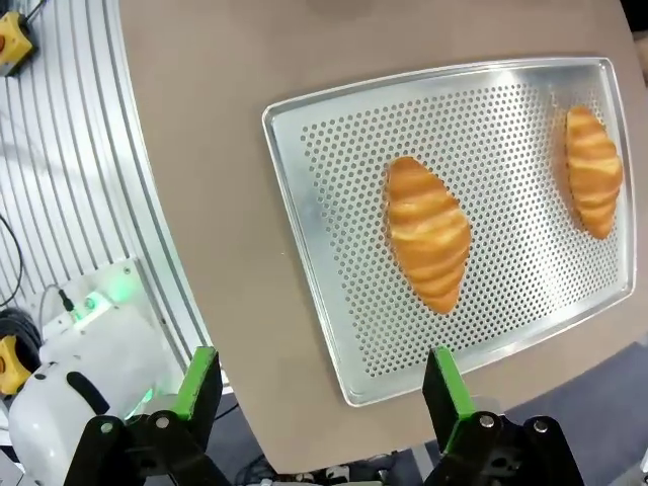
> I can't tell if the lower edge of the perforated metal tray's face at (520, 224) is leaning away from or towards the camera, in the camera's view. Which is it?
away from the camera
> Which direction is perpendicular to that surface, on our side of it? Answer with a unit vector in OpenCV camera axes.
x=0.06, y=0.21, z=-0.98
